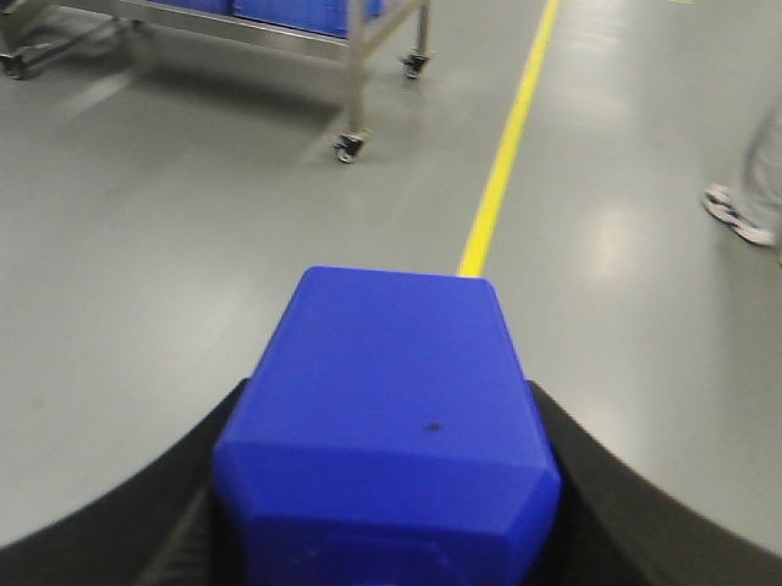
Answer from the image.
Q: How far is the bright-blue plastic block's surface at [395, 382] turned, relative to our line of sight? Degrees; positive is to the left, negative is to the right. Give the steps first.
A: Normal (right, down, forward): x=0.06, y=-0.88, z=-0.47
Result: -6
